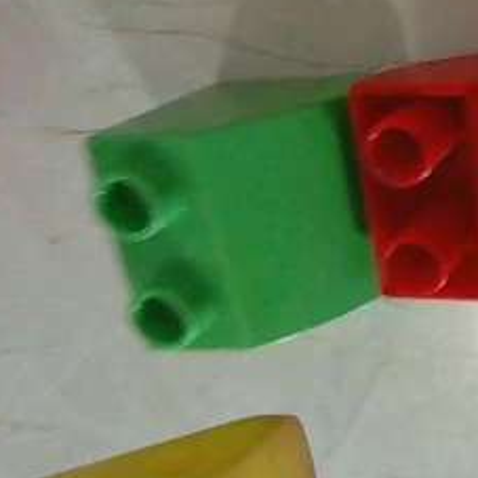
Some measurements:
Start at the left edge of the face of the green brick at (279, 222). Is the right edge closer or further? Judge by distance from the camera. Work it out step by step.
Normal (right, down, forward): [0.34, 0.24, -0.91]
Result: Further
